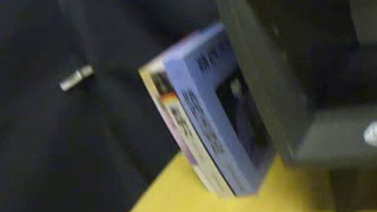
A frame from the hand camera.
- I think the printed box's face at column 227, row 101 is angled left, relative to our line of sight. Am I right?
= No
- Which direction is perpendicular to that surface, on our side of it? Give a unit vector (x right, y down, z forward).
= (0.75, -0.12, -0.65)
